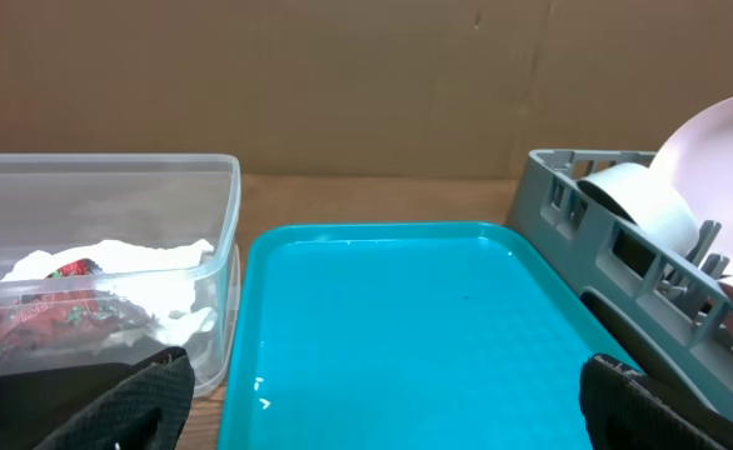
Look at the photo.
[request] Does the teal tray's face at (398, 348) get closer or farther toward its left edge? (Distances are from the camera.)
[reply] closer
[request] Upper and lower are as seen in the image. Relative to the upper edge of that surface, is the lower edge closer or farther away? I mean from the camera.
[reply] closer
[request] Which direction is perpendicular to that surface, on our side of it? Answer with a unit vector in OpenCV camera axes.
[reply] [0.08, -0.86, -0.50]
